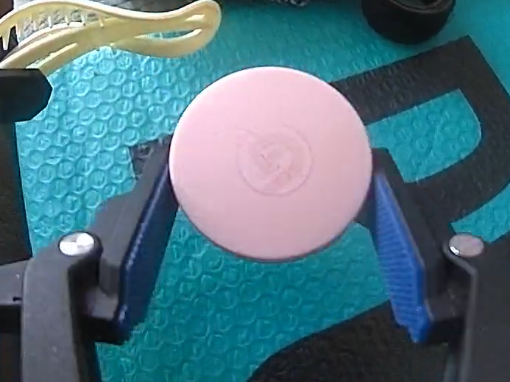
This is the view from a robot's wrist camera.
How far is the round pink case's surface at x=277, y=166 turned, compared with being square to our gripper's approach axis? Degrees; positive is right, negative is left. -1
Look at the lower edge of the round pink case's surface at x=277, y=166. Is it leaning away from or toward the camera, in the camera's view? Toward.
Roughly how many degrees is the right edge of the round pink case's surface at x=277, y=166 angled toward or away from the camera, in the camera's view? 0°.
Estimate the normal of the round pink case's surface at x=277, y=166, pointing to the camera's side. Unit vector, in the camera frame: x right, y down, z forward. x=-0.04, y=-0.16, z=-0.99
